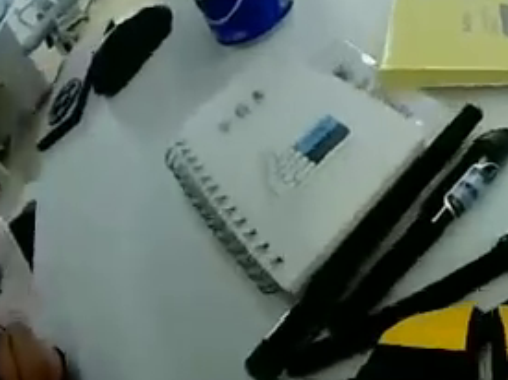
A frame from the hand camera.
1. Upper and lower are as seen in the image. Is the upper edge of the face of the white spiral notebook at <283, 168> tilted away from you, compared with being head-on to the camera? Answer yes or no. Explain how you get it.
Normal (right, down, forward): x=-0.49, y=-0.47, z=-0.74
Result: Yes.
